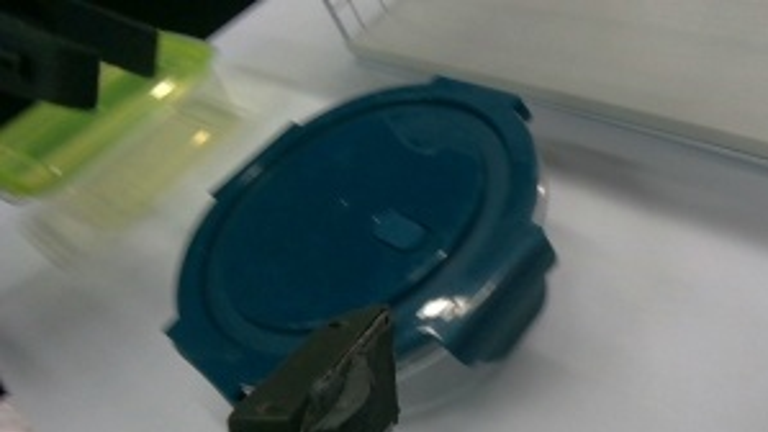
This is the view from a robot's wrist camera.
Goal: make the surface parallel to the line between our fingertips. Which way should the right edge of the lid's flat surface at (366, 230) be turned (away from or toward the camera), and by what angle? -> Turn it away from the camera by 14 degrees
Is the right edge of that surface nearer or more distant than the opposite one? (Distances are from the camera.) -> Nearer
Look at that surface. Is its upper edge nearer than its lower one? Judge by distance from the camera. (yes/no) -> No
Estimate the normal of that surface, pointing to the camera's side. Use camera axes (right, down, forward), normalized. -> (-0.44, -0.64, -0.63)
